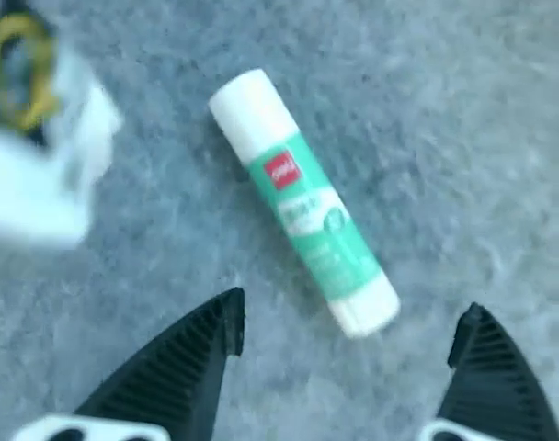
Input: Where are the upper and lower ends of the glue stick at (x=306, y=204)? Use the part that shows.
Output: (x=234, y=78) and (x=378, y=330)
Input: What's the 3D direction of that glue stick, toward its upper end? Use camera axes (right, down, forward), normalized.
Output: [-0.50, -0.87, -0.01]
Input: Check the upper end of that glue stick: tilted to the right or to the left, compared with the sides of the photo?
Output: left
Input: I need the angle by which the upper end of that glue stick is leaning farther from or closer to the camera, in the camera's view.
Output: 0°
